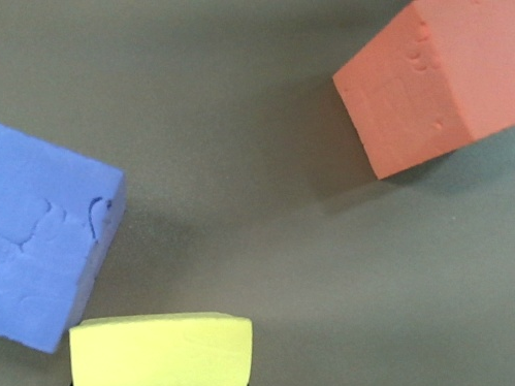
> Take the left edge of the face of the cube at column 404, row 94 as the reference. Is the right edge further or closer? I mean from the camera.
closer
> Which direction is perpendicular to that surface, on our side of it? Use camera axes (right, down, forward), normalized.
(-0.86, 0.31, -0.41)
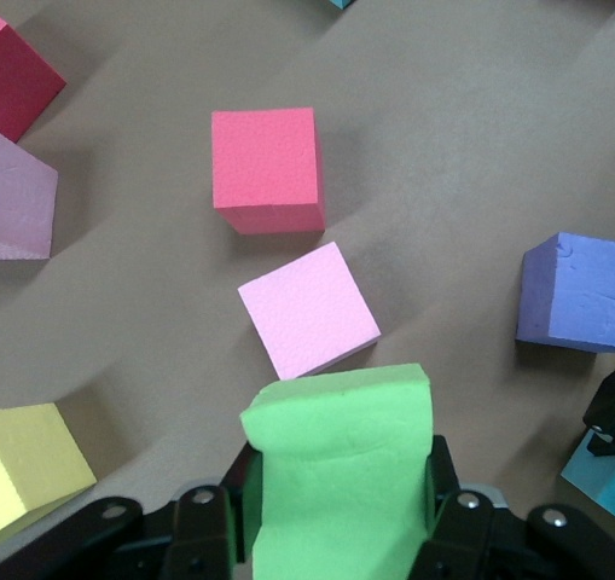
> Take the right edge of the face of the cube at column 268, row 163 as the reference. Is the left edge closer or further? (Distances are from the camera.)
further
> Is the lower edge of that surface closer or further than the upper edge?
closer
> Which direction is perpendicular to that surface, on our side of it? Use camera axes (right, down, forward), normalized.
(-0.11, -0.13, -0.98)
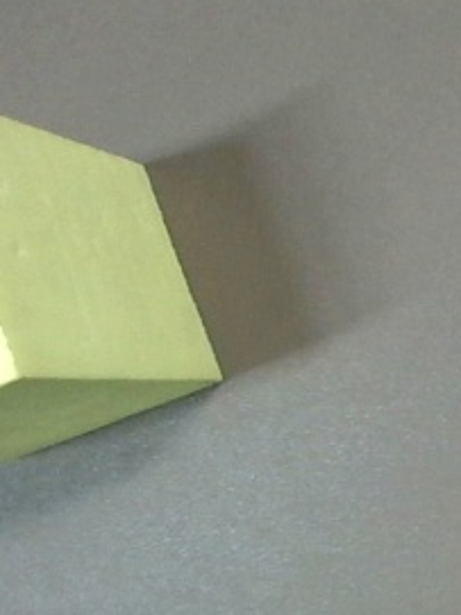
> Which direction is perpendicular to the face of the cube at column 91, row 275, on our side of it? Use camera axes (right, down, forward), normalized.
(0.81, -0.37, -0.46)
